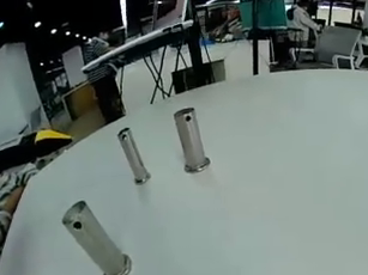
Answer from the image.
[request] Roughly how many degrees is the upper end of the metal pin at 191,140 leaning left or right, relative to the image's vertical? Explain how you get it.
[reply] Ends: upper 183,109; lower 199,171
Result: 14° left
